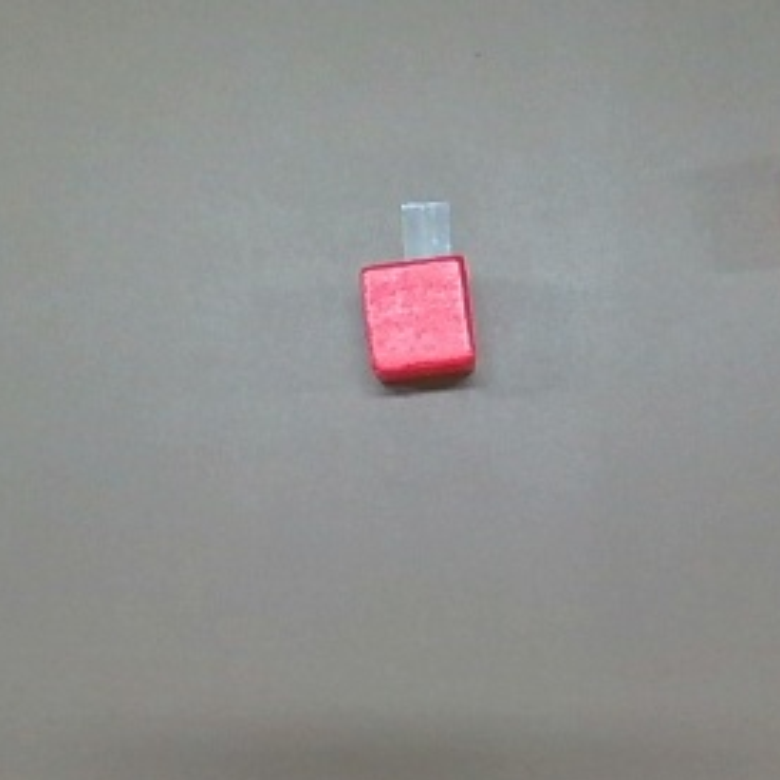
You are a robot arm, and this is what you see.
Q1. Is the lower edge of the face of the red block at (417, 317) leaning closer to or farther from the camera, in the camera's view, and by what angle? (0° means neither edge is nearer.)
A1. farther by 2°

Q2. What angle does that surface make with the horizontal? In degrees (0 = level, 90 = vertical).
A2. 10°

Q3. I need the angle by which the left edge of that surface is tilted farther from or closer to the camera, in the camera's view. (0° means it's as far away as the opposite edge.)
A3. farther by 3°

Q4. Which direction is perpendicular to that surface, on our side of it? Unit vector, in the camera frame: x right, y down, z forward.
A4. x=-0.07, y=0.09, z=-0.99

